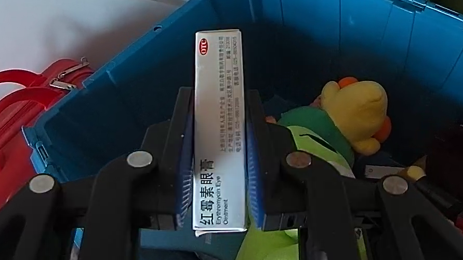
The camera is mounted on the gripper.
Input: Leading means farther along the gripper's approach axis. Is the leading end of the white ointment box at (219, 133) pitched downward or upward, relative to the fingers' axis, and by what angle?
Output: Upward by 39 deg
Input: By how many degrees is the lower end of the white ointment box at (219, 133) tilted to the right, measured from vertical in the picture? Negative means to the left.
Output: 0
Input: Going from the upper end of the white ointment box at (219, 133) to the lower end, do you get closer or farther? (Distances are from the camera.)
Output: Closer
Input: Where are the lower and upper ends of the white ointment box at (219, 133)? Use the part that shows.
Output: (218, 236) and (220, 29)
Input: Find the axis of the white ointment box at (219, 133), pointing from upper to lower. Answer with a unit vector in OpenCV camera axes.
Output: x=0.01, y=0.96, z=-0.26
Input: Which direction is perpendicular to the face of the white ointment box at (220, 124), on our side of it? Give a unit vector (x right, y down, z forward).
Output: x=-0.07, y=-0.28, z=-0.96
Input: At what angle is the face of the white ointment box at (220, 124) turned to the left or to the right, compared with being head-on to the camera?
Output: To the left by 6 deg
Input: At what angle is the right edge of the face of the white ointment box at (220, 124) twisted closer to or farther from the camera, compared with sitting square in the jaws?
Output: Closer to the camera by 7 deg
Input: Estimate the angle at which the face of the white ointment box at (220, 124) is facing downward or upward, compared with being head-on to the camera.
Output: Upward by 18 deg
